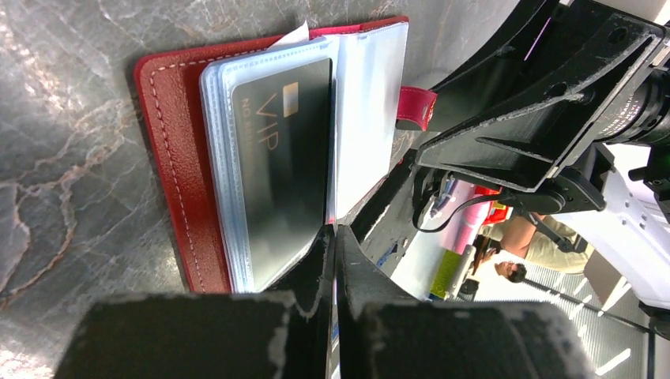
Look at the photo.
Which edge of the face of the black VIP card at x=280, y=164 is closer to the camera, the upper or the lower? The upper edge.
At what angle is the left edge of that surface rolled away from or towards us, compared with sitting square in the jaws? Towards us by 56°.
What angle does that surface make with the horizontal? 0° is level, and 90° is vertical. 1°.
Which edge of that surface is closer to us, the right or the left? The left edge.
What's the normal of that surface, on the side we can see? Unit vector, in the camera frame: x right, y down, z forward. (0.82, 0.34, -0.45)
